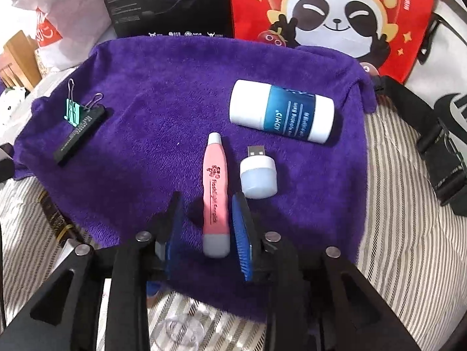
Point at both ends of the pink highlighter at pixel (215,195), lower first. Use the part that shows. (215,258) and (214,132)
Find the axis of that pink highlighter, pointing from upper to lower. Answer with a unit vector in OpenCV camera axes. (0.05, 0.90, -0.44)
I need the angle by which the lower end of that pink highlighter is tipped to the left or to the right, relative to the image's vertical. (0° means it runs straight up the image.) 0 degrees
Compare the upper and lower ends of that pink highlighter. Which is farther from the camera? the upper end
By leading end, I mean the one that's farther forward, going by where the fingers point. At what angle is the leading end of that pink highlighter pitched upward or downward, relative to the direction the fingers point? 41 degrees upward
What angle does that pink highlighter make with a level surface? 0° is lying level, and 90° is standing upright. 0 degrees
